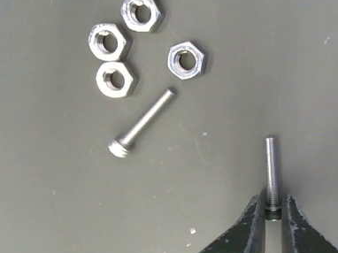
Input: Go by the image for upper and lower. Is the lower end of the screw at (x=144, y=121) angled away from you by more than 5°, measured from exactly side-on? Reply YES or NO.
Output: YES
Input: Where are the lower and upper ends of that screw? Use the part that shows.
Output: (x=113, y=154) and (x=173, y=89)
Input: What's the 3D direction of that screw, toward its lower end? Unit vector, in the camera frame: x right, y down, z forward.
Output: x=-0.63, y=0.69, z=0.36
